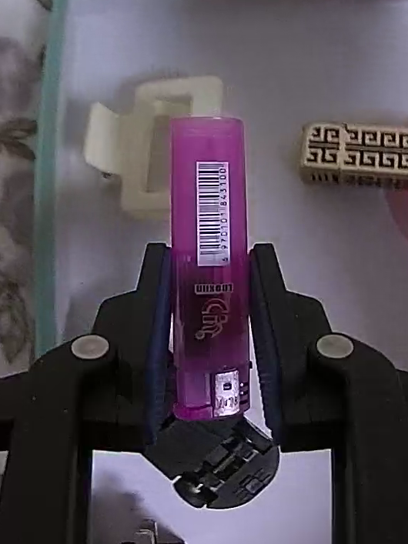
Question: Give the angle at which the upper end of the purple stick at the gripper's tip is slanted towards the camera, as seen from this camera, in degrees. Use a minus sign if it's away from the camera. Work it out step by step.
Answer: Ends: upper [207, 116]; lower [213, 419]
Axis, lower to upper (right, down, forward): [-0.02, -1.00, -0.10]
Result: 6

